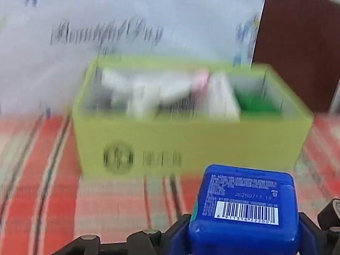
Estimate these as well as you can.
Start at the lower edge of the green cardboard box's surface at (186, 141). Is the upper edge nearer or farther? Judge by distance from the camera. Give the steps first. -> Normal (right, down, forward): x=0.09, y=0.56, z=-0.82
Result: Nearer.
